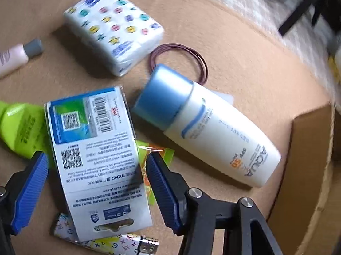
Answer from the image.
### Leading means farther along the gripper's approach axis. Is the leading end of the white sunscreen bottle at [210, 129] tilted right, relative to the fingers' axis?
no

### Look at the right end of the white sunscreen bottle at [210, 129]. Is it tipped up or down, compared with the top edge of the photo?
down

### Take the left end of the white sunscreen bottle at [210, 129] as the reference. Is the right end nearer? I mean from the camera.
no

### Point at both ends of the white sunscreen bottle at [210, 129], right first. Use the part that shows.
[268, 179] and [146, 82]

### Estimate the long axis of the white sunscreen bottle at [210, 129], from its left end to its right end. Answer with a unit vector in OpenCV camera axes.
[0.80, 0.56, 0.22]

